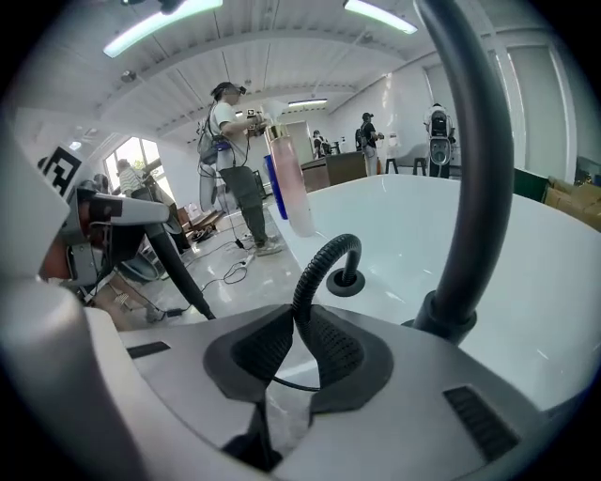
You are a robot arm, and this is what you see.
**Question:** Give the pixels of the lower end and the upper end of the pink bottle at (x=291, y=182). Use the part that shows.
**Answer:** (x=305, y=236) and (x=276, y=124)

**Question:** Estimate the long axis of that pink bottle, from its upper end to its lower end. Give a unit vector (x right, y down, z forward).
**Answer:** (0.23, 0.87, 0.43)

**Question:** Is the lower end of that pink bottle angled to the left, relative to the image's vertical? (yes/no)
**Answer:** No.

